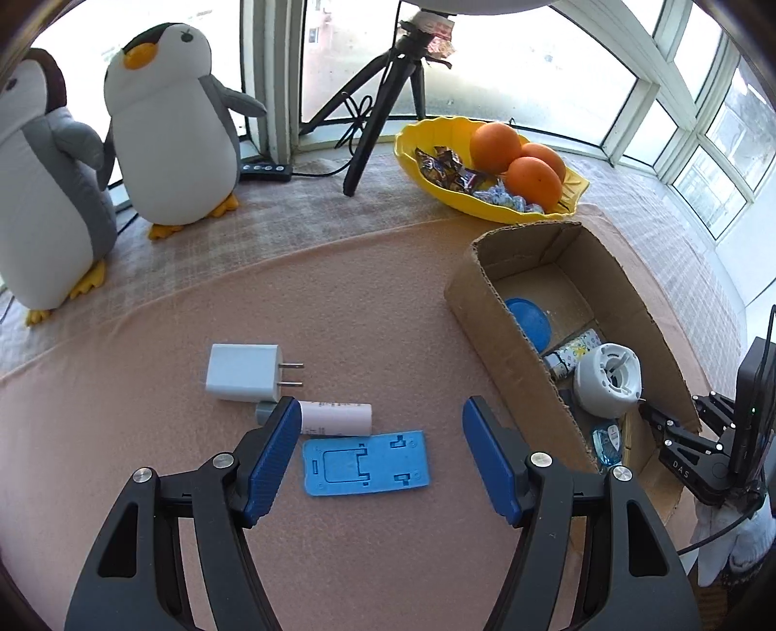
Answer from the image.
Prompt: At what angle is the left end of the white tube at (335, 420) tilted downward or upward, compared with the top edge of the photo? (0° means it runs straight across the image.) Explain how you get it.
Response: Ends: left (299, 419); right (372, 420)
Result: up by 1°

